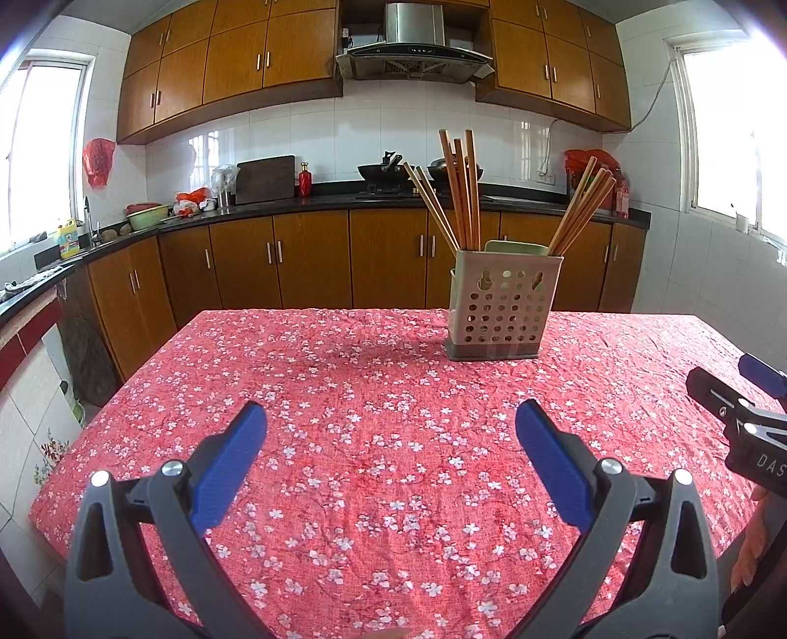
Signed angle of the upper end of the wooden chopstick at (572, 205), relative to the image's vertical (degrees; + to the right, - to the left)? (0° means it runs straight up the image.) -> 25
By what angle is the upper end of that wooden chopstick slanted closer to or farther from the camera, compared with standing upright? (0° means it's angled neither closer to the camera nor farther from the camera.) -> 4 degrees farther.
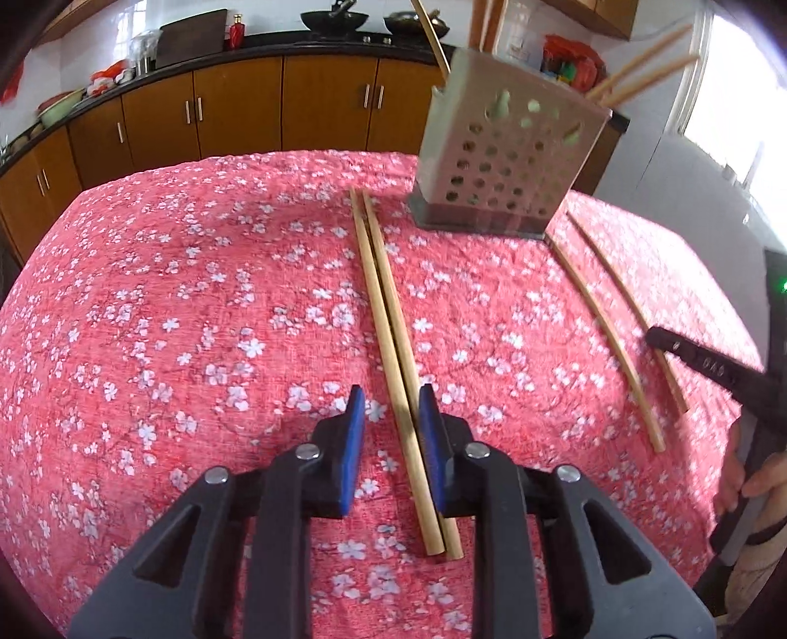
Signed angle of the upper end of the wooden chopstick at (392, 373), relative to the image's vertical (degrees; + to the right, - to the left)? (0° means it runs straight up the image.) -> -13
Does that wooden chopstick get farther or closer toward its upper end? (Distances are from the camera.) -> Farther.
